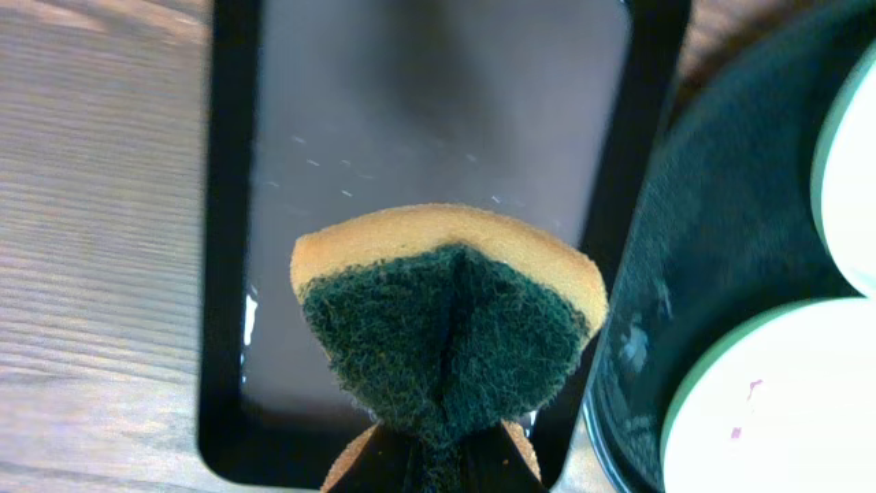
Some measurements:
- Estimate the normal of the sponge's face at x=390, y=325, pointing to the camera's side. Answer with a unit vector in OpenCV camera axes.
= [0.06, 0.08, -0.99]
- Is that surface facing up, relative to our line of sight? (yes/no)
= No.
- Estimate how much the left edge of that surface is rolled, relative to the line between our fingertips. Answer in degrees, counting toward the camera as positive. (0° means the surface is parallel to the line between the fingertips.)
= 4
